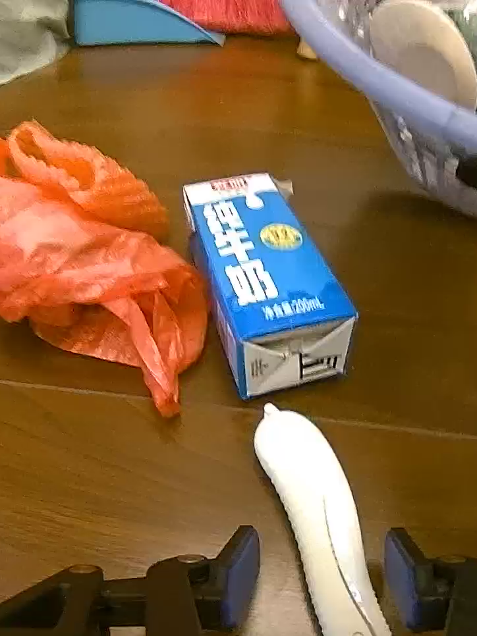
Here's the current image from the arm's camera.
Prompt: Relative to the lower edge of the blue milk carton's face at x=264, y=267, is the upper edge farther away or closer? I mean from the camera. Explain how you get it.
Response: Normal (right, down, forward): x=-0.05, y=-0.70, z=-0.71
Result: Farther away.

